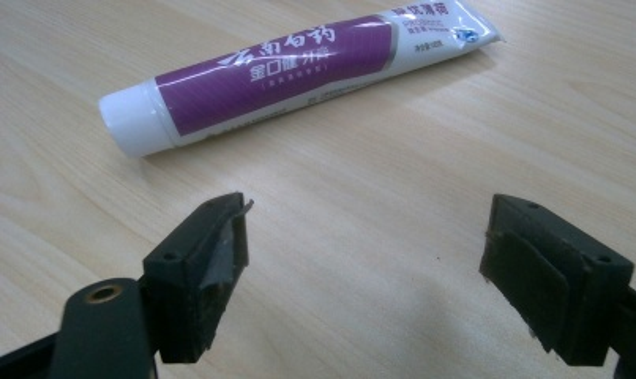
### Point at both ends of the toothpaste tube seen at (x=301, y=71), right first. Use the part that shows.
(x=496, y=11) and (x=109, y=131)

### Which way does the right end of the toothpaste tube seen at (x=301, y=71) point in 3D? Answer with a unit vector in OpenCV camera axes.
x=0.90, y=-0.37, z=0.22

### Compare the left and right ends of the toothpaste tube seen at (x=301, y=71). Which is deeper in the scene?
The right end.

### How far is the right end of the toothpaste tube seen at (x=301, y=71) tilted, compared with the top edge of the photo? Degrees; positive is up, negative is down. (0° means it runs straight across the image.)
17

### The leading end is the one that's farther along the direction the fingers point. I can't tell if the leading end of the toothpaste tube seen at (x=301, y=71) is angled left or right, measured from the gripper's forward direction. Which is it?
Right.

